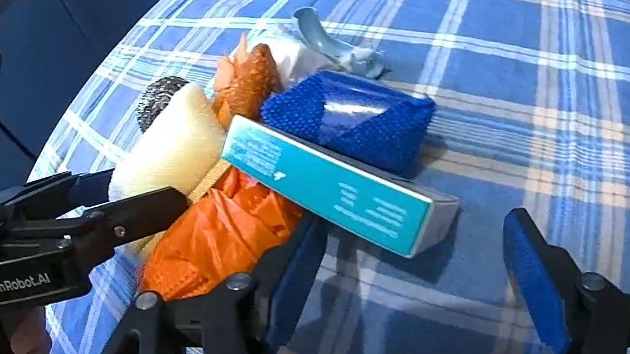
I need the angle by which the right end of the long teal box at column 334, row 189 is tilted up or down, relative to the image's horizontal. down by 26 degrees
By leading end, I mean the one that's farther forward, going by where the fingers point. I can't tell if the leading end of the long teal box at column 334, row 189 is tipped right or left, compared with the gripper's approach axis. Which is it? left
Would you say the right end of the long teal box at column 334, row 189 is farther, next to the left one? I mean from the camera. no
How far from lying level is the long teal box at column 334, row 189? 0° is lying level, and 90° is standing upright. 1 degree
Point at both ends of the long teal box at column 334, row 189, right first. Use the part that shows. column 446, row 238 and column 227, row 132
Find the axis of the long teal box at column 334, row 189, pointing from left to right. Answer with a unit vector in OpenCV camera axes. [0.77, 0.37, -0.52]
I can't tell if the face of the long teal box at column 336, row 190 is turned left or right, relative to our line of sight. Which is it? left
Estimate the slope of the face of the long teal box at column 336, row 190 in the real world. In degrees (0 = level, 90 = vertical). 24 degrees
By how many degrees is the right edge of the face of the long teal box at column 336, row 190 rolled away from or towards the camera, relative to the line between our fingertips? towards the camera by 16 degrees
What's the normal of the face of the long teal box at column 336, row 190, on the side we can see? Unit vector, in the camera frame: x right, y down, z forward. [-0.53, -0.10, -0.85]
